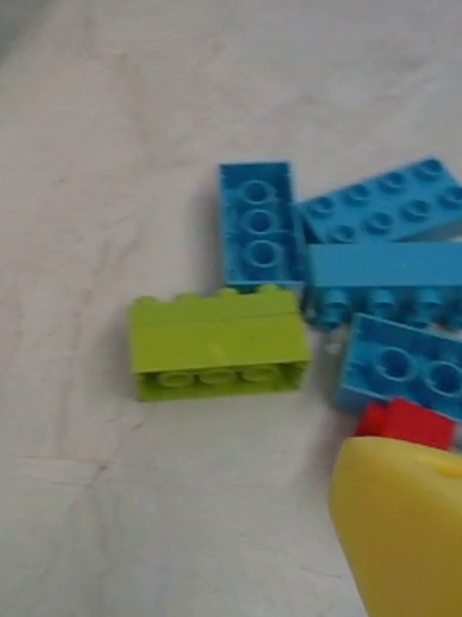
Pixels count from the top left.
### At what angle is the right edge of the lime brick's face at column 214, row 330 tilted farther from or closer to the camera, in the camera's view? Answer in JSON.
{"direction": "farther", "degrees": 3}

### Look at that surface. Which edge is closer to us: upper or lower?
lower

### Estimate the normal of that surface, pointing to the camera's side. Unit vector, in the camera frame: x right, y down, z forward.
[0.07, -0.46, -0.89]

